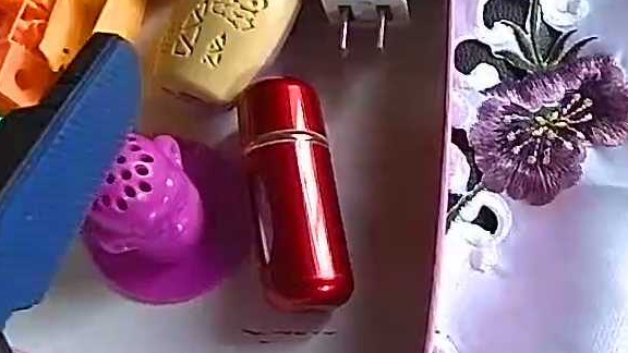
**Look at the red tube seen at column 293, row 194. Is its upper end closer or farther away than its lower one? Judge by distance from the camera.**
farther away

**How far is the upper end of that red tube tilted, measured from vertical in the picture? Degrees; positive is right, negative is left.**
-8

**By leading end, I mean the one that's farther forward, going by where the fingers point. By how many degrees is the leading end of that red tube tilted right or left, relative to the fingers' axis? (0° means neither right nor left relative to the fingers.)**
12° left

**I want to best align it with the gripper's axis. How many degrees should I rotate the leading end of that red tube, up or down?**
turn it 29° down

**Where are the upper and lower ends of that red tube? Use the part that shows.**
column 278, row 77 and column 311, row 310

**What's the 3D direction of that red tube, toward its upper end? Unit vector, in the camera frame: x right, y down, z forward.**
x=-0.13, y=-0.94, z=0.33

